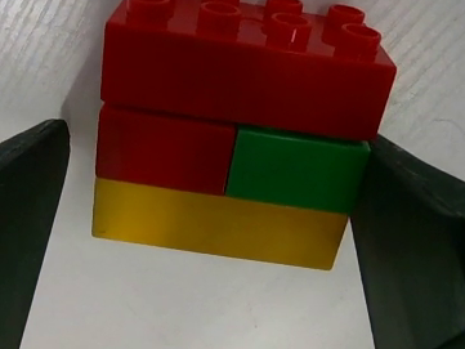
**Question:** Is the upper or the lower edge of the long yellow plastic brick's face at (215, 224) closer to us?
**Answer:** the upper edge

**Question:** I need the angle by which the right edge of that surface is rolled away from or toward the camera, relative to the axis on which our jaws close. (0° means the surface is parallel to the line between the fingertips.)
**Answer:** 0°

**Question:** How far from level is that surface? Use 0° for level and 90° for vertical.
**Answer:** 1°

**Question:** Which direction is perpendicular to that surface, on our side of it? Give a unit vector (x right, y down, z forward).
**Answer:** [0.01, 0.59, -0.81]

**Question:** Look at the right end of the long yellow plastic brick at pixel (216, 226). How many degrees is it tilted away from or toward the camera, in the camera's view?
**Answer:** 6° away from the camera

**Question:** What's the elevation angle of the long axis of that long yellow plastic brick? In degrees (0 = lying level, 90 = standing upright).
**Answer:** 1°

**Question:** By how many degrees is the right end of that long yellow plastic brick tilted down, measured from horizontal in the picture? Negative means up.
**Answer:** 8

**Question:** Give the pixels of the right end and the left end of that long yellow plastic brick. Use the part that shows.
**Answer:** (344, 245) and (90, 207)

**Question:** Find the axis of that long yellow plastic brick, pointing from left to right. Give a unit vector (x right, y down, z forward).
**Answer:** [0.98, 0.15, 0.12]

